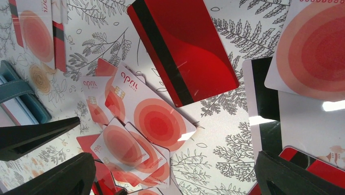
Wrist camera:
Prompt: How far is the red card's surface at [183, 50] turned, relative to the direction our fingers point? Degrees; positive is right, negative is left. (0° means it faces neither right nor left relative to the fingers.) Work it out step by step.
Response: Normal (right, down, forward): x=-0.45, y=0.37, z=-0.81
Fingers: x=0.03, y=-0.42, z=0.91
Result: -25

